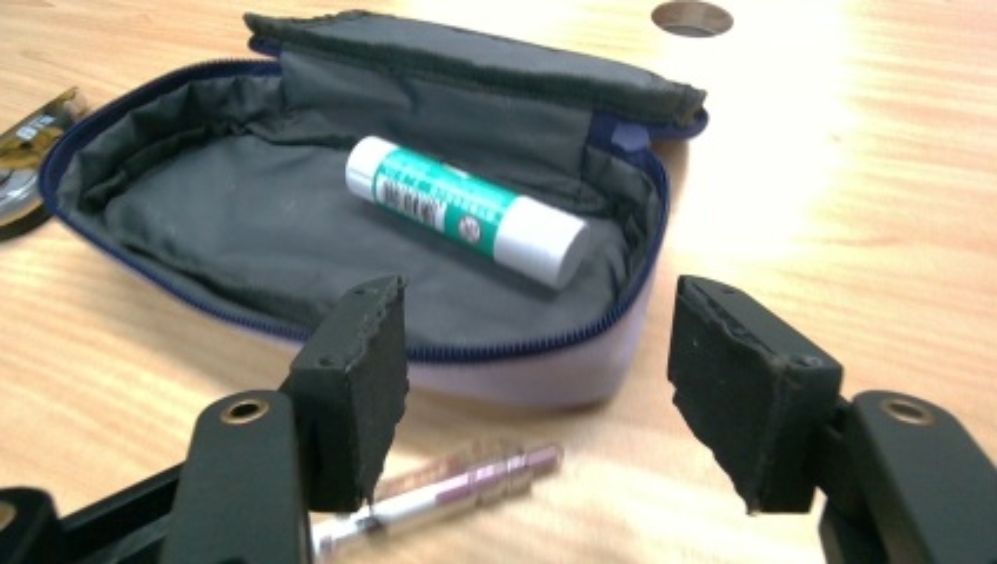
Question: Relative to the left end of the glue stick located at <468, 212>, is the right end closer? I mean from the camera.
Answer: yes

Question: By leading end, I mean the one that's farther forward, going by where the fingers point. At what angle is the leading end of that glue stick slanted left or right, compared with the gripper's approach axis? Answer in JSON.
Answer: {"direction": "left", "degrees": 61}

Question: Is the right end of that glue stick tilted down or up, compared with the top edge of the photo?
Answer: down

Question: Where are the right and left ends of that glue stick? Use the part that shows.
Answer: <583, 263> and <348, 158>

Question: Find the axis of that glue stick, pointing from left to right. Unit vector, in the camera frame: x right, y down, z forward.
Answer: x=0.84, y=0.42, z=-0.35

